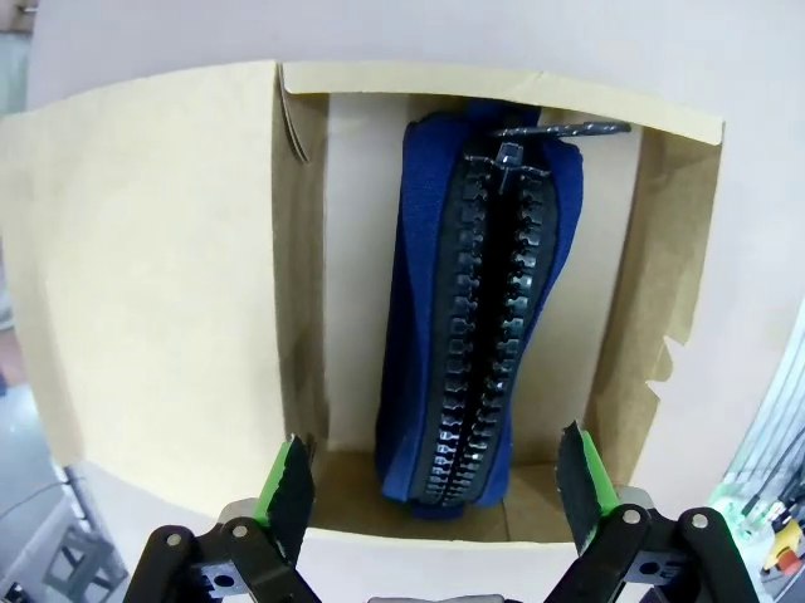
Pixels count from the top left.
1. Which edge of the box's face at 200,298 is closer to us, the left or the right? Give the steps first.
Normal (right, down, forward): (-0.17, 0.33, -0.93)
Result: Right.
